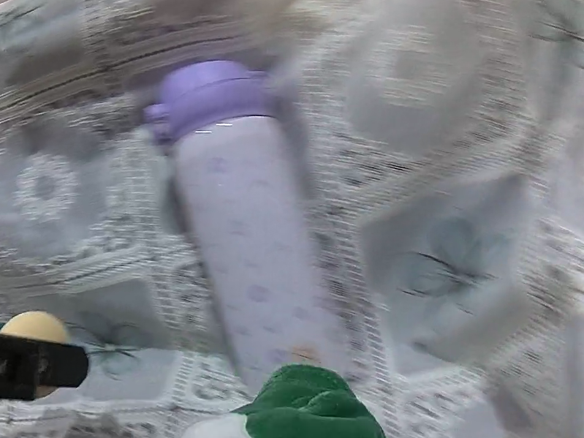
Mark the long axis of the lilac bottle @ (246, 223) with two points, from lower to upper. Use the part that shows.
(295, 387) and (198, 63)
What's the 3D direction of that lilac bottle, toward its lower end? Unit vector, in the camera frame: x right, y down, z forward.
x=0.28, y=0.96, z=-0.08
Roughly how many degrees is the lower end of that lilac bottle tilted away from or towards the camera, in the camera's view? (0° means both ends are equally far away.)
towards the camera by 6°
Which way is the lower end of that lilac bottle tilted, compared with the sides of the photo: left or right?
right
